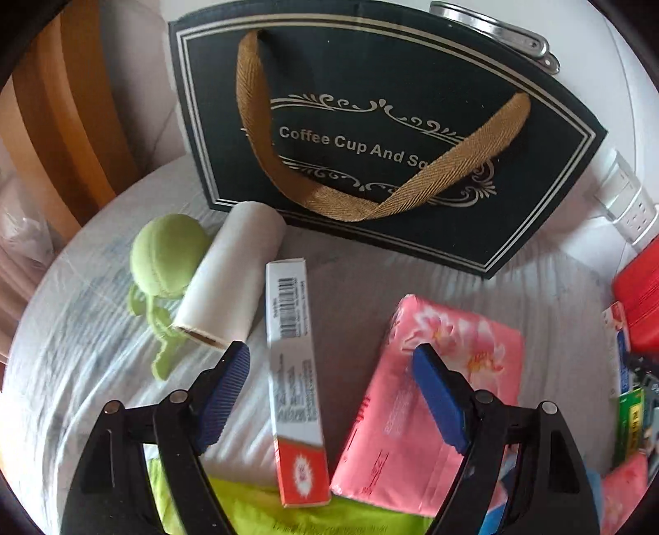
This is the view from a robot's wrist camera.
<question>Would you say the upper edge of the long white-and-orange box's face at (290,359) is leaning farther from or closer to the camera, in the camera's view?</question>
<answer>Farther.</answer>
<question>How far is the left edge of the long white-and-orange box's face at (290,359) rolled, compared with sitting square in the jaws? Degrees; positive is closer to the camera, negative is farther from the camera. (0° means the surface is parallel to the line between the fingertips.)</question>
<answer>0</answer>
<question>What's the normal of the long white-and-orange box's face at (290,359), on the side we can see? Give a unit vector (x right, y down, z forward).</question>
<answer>x=0.01, y=-0.50, z=-0.86</answer>
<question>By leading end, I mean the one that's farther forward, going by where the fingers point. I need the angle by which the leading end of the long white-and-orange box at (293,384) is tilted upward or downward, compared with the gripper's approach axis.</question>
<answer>Up by 47°.</answer>
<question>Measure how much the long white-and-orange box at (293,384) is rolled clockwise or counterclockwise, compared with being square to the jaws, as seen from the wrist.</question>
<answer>CCW by 9°.</answer>
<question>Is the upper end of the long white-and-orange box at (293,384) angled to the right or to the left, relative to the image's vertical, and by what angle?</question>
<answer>Left by 5°.</answer>
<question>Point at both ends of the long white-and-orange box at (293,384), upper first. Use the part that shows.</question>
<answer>(285,258) and (309,506)</answer>
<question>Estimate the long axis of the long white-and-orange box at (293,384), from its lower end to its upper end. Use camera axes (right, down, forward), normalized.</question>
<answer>x=-0.12, y=-0.86, z=0.50</answer>
